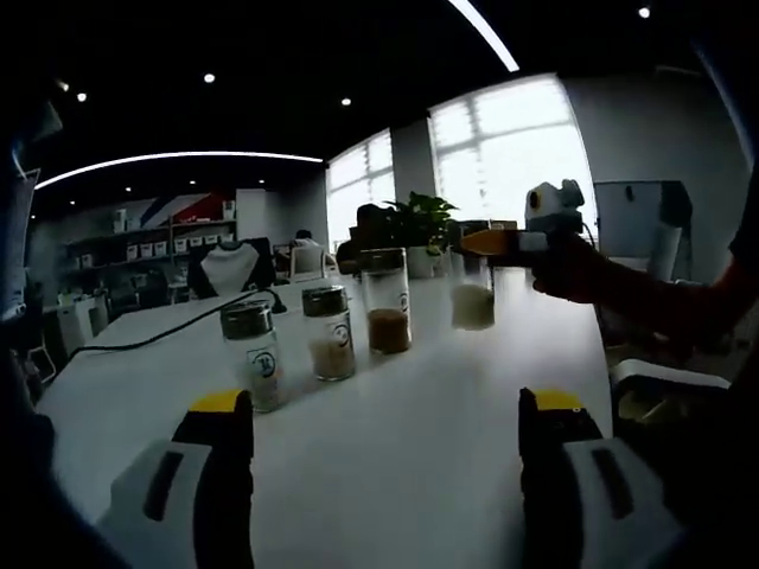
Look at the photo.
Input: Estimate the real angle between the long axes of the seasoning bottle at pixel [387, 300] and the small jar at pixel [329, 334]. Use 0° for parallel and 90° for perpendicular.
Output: 4 degrees
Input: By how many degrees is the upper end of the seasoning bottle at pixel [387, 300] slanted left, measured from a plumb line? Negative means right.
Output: 1
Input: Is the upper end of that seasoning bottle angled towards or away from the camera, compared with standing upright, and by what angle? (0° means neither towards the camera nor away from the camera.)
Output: 0 degrees
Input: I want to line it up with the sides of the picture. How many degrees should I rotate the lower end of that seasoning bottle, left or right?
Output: Turn it 5 degrees left
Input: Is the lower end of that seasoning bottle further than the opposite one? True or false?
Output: True
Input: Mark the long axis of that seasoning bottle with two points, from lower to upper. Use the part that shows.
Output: [392, 353] and [382, 248]
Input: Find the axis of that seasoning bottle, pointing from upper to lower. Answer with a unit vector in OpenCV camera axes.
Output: [0.10, 0.99, 0.12]
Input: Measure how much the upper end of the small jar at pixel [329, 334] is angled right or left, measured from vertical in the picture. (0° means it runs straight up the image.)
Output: 5 degrees left
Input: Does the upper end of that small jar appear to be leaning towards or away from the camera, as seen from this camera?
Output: Towards the camera
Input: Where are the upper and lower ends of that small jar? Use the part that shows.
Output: [326, 287] and [334, 381]
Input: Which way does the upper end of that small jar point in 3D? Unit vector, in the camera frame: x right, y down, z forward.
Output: [-0.03, -1.00, -0.08]
